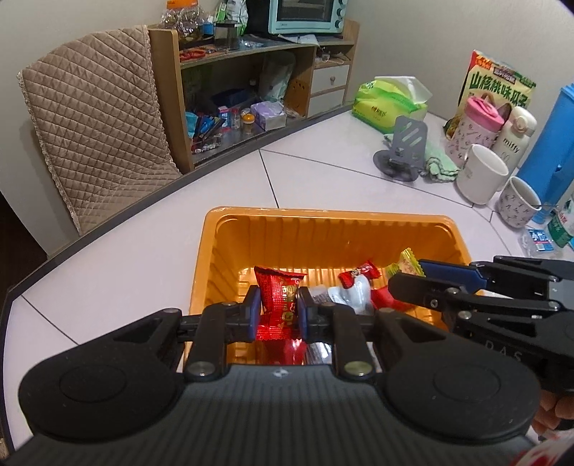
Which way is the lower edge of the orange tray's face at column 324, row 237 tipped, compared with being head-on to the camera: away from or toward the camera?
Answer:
away
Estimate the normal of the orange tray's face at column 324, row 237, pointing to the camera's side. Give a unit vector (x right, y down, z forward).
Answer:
[0.05, 0.62, -0.79]
